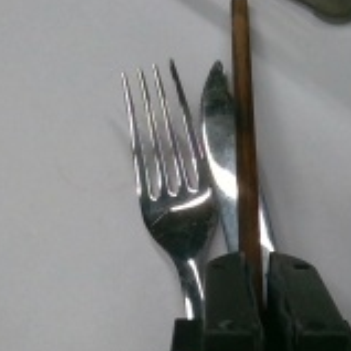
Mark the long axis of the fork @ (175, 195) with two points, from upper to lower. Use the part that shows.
(147, 64) and (201, 317)
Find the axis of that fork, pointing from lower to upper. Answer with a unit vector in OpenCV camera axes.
(-0.17, -0.77, 0.62)
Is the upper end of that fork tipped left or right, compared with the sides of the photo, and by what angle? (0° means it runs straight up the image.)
12 degrees left.
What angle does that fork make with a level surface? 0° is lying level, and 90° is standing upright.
2 degrees.
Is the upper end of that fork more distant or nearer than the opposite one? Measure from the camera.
More distant.
